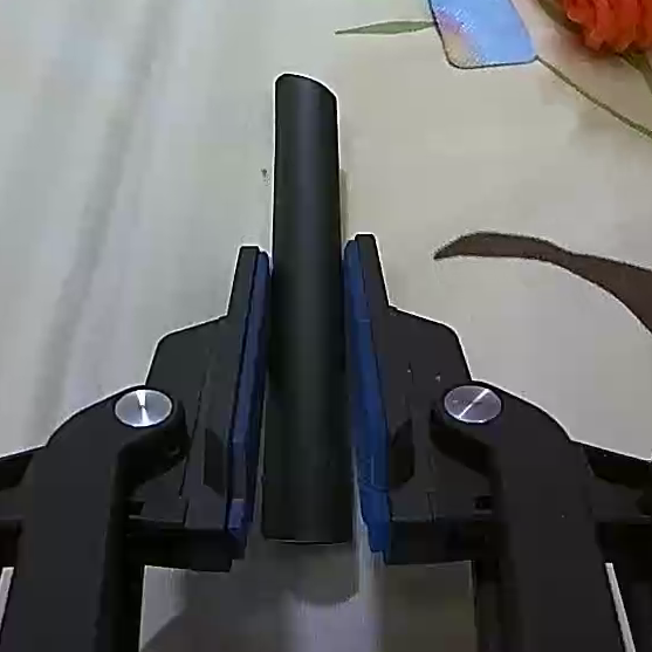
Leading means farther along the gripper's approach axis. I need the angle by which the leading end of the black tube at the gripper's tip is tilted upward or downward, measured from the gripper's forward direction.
32° up.

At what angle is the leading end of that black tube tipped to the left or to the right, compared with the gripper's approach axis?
0°.

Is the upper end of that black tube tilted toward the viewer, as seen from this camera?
No.

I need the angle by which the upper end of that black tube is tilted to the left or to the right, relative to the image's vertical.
1° left.

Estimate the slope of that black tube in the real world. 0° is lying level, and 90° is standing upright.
2°.

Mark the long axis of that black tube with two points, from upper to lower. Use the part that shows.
(304, 74) and (309, 544)

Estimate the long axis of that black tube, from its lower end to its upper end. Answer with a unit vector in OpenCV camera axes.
x=-0.02, y=-0.91, z=0.41

